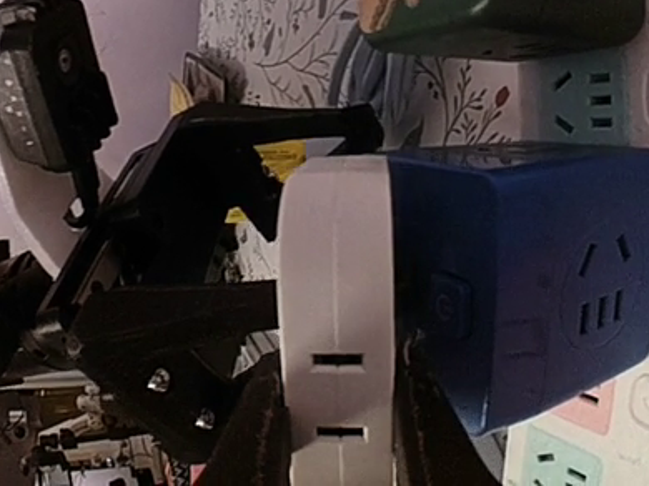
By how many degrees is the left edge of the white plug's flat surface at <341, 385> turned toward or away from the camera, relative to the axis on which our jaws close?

2 deg away.

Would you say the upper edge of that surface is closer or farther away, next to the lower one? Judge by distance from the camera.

Closer.

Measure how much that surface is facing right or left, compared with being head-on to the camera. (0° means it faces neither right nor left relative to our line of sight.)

2 deg left.

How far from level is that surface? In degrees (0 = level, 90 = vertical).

62 deg.

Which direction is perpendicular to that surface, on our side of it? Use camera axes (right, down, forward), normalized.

x=-0.06, y=0.19, z=-0.98

